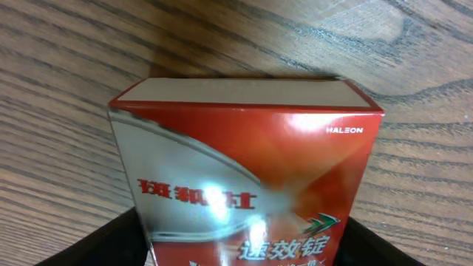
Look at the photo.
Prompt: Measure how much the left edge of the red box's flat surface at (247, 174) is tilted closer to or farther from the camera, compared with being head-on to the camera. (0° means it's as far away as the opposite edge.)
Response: Farther from the camera by 1°

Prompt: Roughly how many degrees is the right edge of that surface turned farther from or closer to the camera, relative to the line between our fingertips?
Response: Closer to the camera by 2°

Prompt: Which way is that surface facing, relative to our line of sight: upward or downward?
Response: Downward

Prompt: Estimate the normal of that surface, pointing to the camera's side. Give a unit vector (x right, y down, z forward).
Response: [-0.05, 0.43, -0.90]

